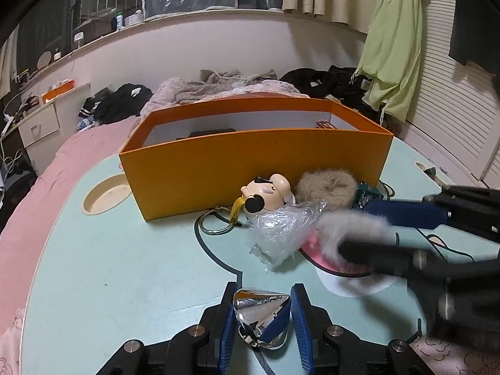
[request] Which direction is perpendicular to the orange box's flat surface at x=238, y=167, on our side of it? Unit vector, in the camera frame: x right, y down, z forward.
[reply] (0.19, 0.58, -0.79)
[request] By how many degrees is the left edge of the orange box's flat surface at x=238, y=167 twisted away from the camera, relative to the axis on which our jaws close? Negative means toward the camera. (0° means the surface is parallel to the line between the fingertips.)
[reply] -13
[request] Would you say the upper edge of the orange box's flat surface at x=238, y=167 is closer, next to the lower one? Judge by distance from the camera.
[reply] yes
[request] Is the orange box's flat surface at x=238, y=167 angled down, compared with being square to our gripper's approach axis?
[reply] yes
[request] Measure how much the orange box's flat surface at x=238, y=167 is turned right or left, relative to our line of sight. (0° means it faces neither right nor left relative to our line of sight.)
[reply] right by 10 degrees
